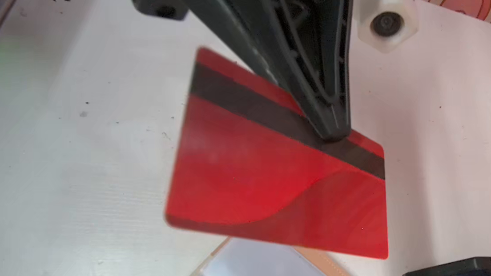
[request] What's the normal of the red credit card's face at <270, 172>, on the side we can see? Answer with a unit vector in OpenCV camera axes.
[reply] (0.43, -0.41, -0.81)
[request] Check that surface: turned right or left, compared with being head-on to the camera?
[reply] Right.
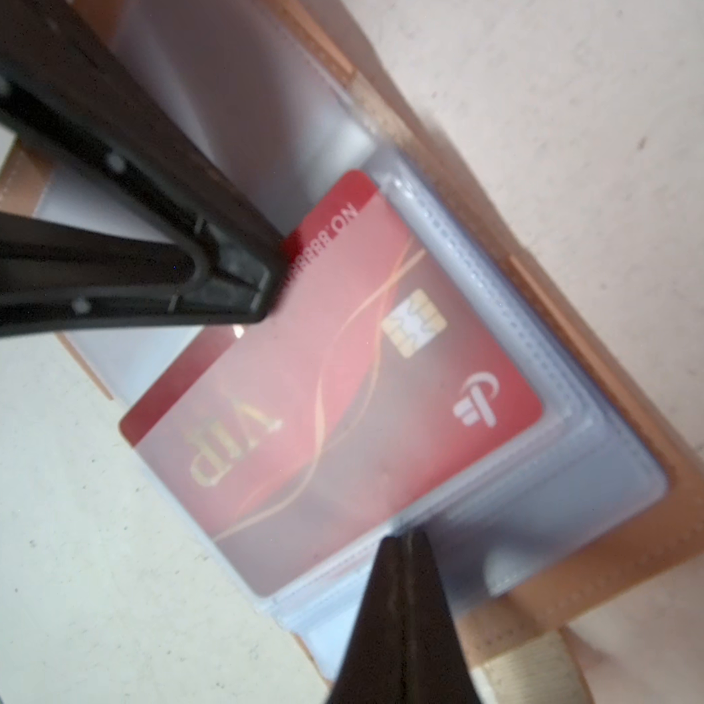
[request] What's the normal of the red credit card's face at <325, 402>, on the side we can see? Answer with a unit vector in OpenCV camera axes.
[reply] (-0.36, 0.31, -0.88)
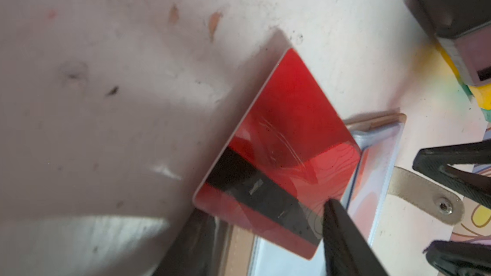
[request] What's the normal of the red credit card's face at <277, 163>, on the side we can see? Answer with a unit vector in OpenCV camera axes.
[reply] (0.58, 0.39, -0.71)
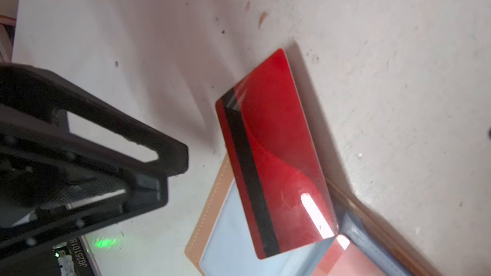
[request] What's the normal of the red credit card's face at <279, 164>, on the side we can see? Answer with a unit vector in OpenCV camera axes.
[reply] (-0.72, -0.04, -0.69)
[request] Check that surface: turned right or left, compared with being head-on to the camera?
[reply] Left.
